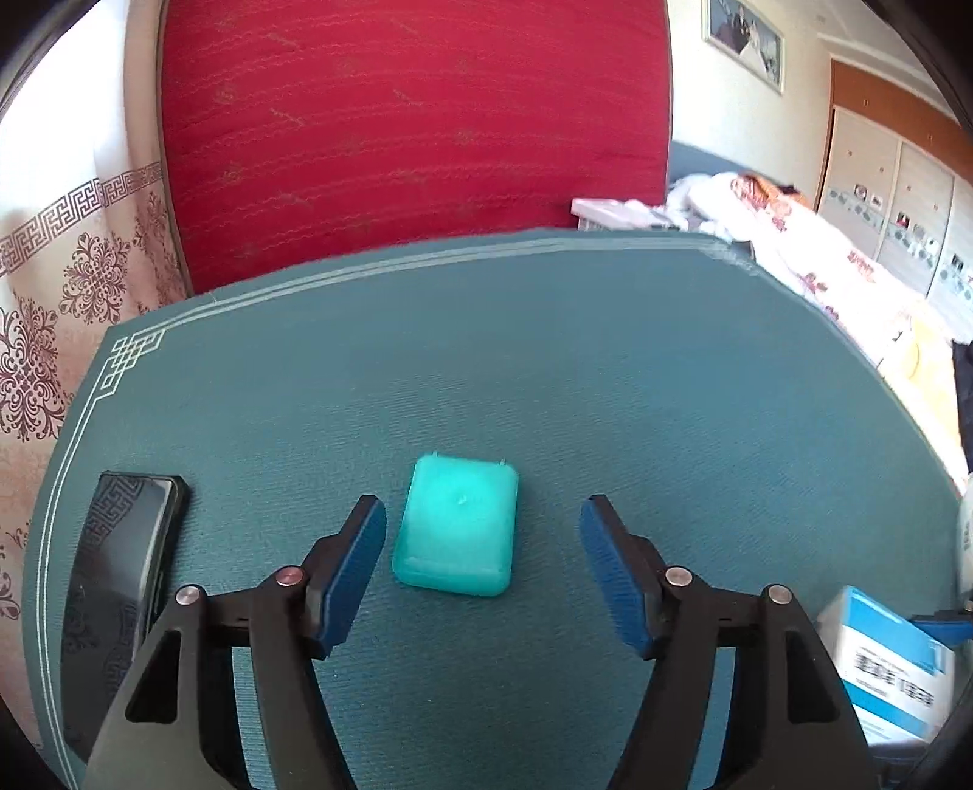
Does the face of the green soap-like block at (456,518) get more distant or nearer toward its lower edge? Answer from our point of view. Nearer
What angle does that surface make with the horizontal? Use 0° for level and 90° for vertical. 1 degree
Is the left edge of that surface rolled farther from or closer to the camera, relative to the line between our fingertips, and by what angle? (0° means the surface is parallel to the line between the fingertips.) Closer by 2 degrees
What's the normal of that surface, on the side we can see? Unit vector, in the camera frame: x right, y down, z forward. (0.06, -0.70, -0.71)
